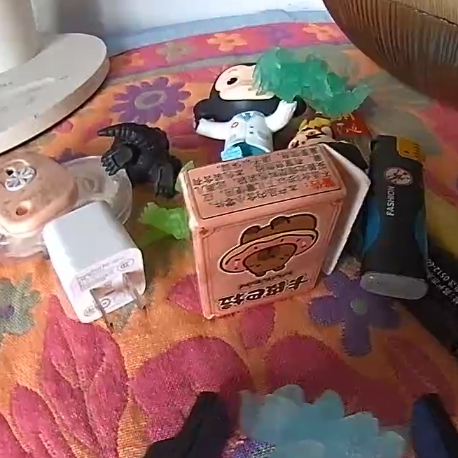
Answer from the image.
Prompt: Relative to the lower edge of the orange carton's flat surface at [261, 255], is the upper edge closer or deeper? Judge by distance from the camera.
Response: Closer

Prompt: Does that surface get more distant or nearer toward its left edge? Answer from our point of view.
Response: Nearer

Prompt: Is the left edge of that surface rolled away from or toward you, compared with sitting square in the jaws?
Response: Toward me

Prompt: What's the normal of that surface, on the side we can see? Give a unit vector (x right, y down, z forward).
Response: [0.28, 0.77, -0.57]

